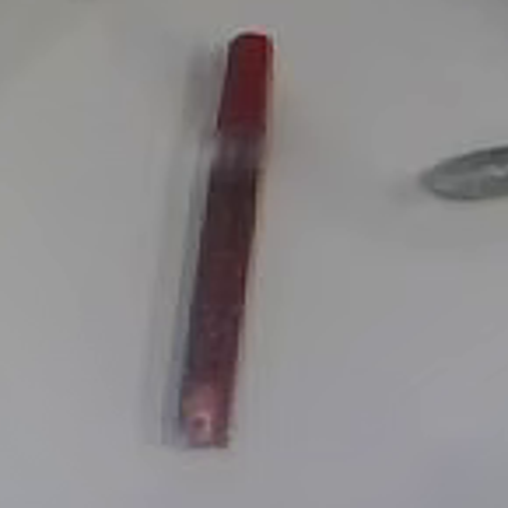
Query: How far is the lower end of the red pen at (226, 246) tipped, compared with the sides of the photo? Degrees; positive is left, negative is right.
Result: 7
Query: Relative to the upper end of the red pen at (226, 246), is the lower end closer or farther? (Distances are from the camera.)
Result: Closer.
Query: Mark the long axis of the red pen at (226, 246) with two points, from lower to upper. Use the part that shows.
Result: (201, 447) and (252, 33)
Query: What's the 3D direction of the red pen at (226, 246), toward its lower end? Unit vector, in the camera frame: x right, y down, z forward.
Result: x=-0.07, y=0.85, z=-0.52
